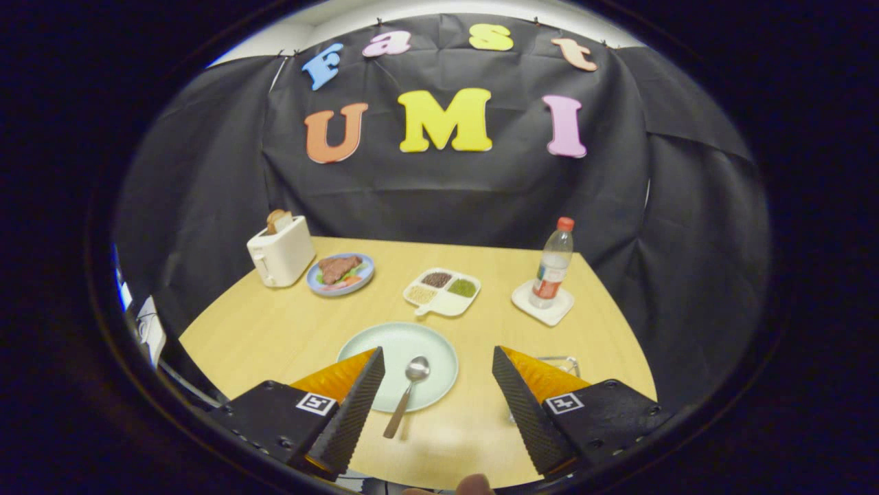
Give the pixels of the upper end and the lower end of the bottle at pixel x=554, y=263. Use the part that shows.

x=567, y=217 and x=536, y=307

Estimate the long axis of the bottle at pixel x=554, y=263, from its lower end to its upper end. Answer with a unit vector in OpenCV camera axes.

(0.08, -0.93, -0.36)

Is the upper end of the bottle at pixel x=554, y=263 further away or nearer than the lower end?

nearer

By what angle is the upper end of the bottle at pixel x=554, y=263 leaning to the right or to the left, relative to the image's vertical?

right by 19°

